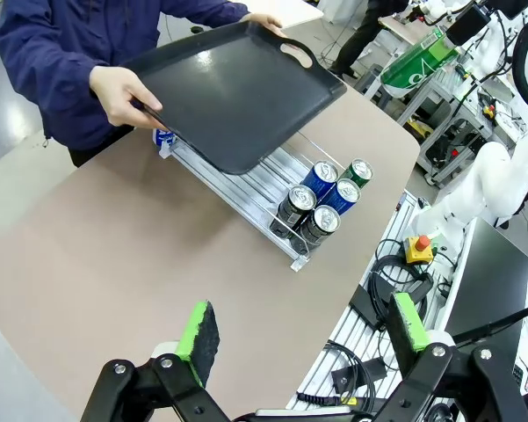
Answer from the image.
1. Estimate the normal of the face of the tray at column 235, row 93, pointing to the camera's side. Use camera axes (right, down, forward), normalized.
(0.32, -0.46, -0.83)
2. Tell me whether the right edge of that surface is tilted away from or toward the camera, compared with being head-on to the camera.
Away
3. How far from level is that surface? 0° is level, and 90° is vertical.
2 degrees
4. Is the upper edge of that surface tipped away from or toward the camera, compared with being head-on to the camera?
Away
